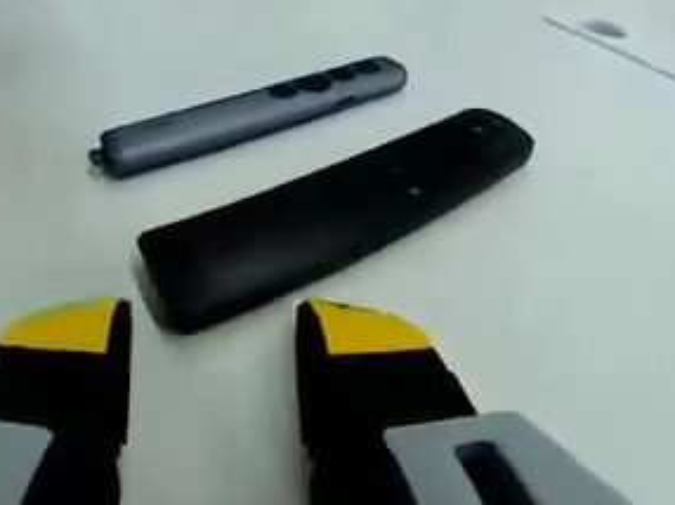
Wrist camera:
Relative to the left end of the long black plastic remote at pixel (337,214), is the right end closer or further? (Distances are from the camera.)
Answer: further
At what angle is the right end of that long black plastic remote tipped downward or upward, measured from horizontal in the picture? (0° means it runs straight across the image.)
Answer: 24° upward
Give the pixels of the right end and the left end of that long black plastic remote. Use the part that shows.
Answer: (522,119) and (143,291)
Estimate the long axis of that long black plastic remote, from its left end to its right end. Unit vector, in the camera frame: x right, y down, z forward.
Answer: x=0.81, y=-0.38, z=0.43
